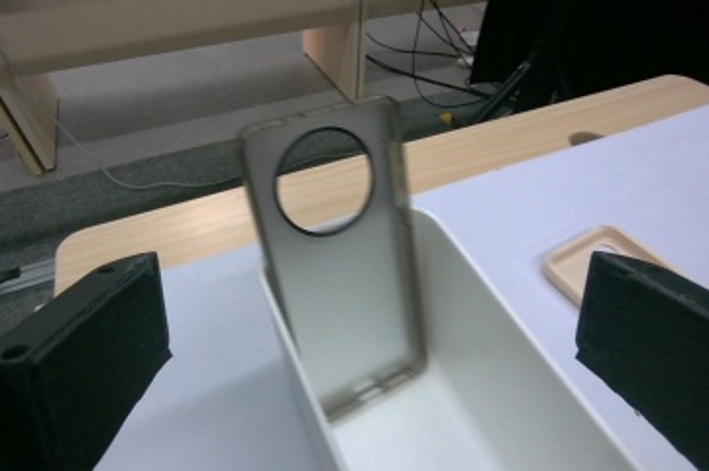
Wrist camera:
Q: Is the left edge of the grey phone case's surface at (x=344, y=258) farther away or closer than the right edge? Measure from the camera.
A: closer
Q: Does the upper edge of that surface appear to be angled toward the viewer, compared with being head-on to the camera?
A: yes
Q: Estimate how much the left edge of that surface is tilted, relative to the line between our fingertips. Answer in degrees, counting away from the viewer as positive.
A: -31
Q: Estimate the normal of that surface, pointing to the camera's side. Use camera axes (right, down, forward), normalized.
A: [0.54, 0.24, -0.81]
